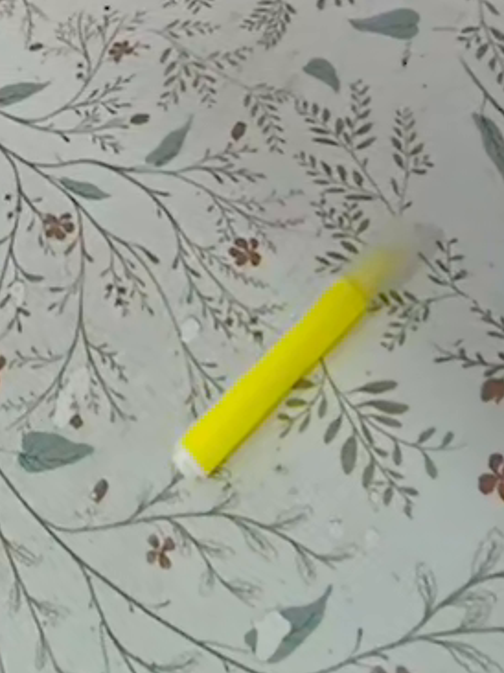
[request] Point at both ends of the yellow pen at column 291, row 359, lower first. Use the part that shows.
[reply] column 182, row 473 and column 400, row 244
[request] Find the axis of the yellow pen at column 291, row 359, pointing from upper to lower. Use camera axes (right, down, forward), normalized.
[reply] [-0.68, 0.67, -0.29]
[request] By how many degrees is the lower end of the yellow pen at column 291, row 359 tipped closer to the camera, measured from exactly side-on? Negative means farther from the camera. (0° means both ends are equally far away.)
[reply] 18
